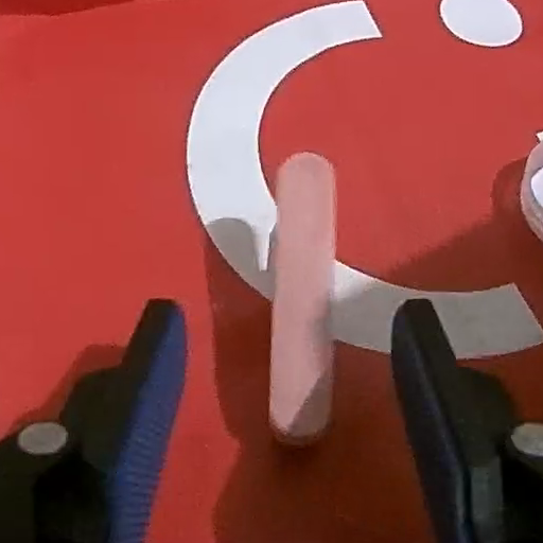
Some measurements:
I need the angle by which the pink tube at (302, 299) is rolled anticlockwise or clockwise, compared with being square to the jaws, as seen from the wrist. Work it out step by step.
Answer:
Ends: upper (308, 153); lower (294, 445)
Axis, lower to upper (right, down, forward): x=0.06, y=-0.96, z=0.28
Fingers: x=0.01, y=-0.43, z=0.90
Result: Clockwise by 4°.
